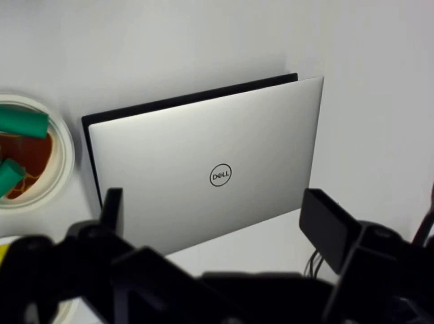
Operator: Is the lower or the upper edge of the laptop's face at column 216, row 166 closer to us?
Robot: the upper edge
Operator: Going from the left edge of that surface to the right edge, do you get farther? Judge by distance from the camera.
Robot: yes
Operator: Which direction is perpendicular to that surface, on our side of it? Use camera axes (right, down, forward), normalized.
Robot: (0.52, 0.32, -0.79)
